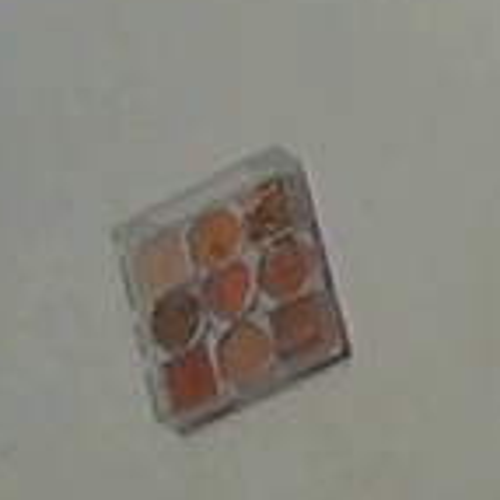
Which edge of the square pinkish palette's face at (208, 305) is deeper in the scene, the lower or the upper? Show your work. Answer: Normal (right, down, forward): x=-0.63, y=-0.30, z=-0.72
Result: the upper edge
